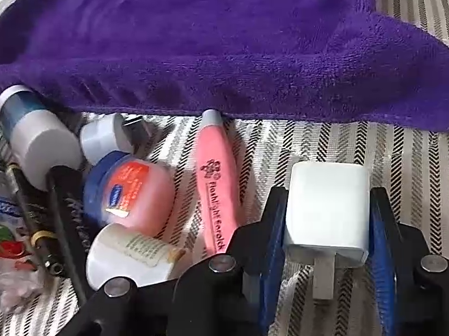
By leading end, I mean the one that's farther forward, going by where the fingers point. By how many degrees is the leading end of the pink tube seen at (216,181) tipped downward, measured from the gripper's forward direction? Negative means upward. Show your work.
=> Ends: upper (212,109); lower (223,253)
Axis, lower to upper (right, down, forward): x=-0.06, y=-0.85, z=0.53
Fingers: x=0.27, y=-0.42, z=0.87
Result: -35
